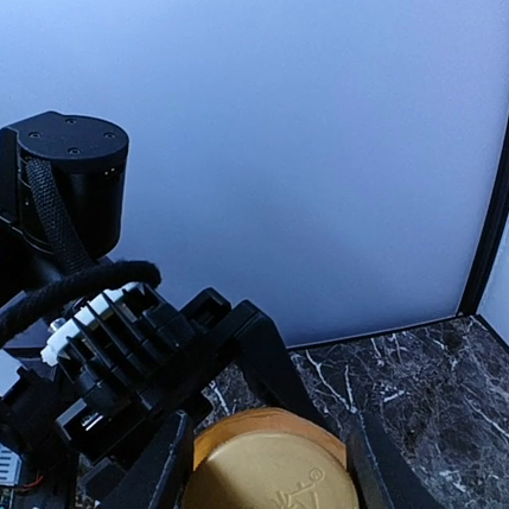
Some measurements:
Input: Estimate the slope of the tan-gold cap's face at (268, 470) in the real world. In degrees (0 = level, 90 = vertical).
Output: 24°.
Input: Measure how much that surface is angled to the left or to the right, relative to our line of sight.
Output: To the right by 1°.
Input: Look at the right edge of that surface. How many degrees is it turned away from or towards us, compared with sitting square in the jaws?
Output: Away from us by 2°.
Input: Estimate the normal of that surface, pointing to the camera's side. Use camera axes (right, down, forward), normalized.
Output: [0.00, -0.56, -0.83]
